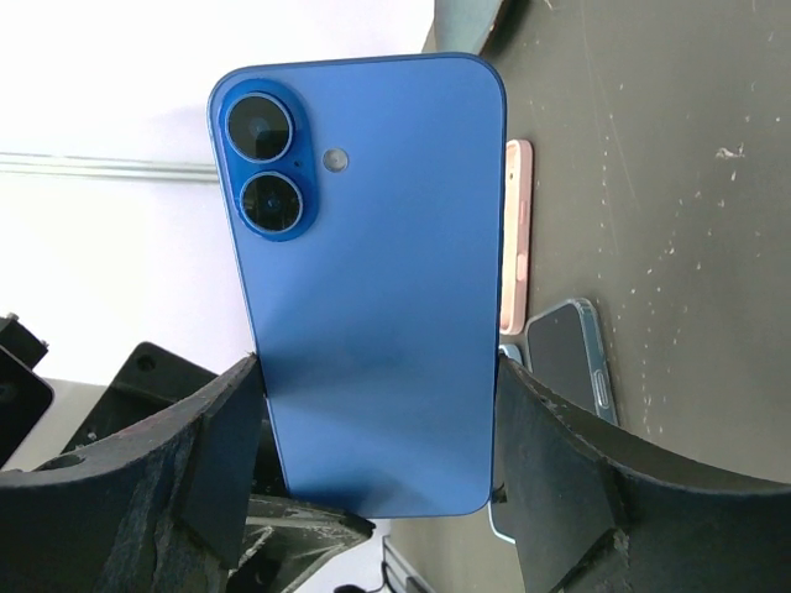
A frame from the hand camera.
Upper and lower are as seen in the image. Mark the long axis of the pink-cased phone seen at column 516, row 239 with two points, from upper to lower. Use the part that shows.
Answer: column 520, row 139 and column 513, row 334
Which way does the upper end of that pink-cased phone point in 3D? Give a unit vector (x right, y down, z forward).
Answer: [0.03, -1.00, -0.01]
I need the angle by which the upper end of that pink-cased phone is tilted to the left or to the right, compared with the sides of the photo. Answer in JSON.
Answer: {"direction": "right", "degrees": 2}
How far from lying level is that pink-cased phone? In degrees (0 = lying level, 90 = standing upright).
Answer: 2 degrees
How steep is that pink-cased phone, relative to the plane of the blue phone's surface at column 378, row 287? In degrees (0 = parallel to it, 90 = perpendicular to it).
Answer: 24 degrees
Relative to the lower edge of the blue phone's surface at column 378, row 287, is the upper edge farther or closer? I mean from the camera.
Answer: closer
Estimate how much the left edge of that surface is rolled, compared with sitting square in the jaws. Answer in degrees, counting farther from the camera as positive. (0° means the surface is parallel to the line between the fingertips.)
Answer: -1
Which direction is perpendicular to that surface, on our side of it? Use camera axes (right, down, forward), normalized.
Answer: [0.02, 0.41, -0.91]
